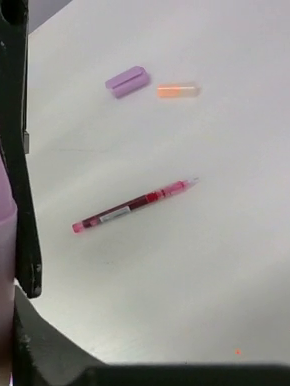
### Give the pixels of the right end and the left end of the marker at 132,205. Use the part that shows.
197,179 and 73,229

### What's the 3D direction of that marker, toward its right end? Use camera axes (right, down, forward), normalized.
x=0.92, y=-0.39, z=0.01

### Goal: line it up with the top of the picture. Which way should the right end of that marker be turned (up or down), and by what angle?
turn it down by 22°

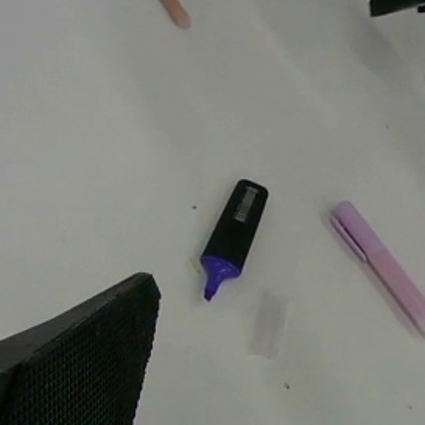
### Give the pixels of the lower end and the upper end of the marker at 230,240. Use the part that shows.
204,298 and 256,183

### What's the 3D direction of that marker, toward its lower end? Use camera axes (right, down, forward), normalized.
x=-0.36, y=0.73, z=-0.58

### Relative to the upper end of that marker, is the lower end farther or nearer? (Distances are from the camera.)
nearer

